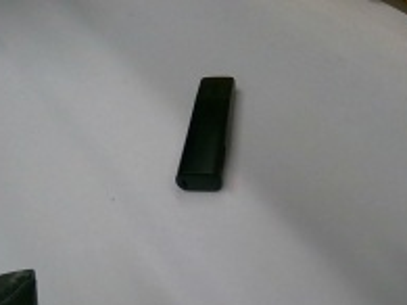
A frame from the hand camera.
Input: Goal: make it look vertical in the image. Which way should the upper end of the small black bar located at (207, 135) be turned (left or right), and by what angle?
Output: Turn it 10 degrees left.
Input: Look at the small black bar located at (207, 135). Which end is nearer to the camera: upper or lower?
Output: The lower end.
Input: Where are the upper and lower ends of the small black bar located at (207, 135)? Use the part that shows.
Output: (218, 75) and (197, 191)
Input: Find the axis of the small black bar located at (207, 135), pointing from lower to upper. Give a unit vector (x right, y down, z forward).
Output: (0.14, -0.72, 0.68)
